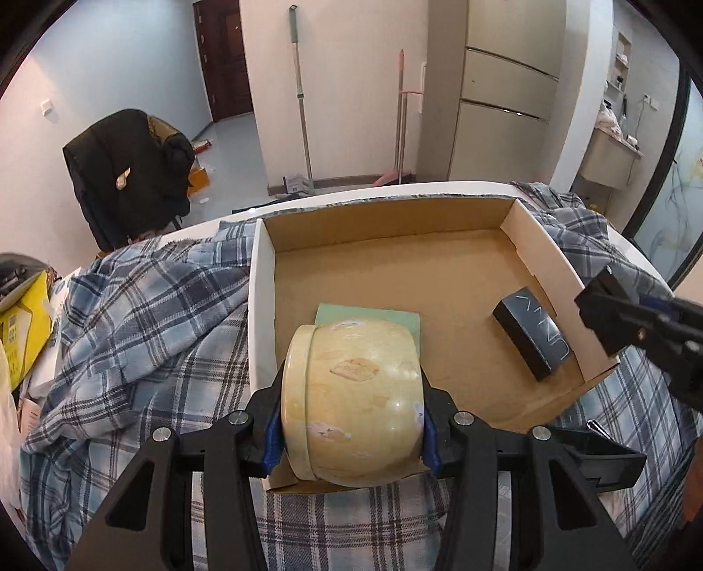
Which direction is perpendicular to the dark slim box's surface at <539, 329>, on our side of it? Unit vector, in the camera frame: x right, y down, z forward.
x=-0.04, y=-0.61, z=-0.79

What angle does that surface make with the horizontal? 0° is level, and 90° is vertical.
2°

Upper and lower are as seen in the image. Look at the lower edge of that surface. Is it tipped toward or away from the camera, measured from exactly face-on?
toward

